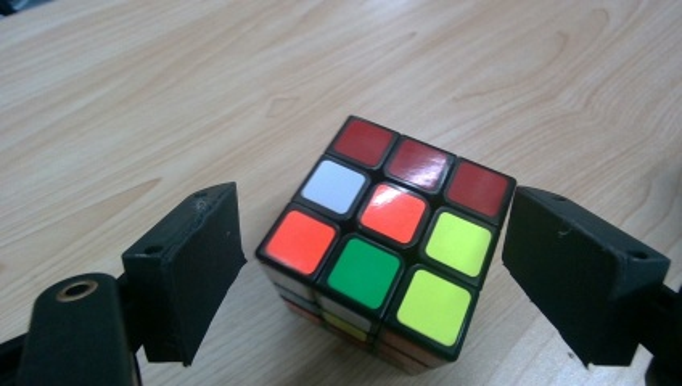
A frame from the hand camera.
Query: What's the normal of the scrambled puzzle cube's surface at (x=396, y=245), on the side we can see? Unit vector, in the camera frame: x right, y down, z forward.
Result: (-0.02, -0.49, -0.87)
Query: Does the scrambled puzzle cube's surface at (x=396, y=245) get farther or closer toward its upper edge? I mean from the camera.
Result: Farther.
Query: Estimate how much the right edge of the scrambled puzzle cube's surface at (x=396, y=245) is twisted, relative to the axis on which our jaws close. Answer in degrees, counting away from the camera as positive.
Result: -1
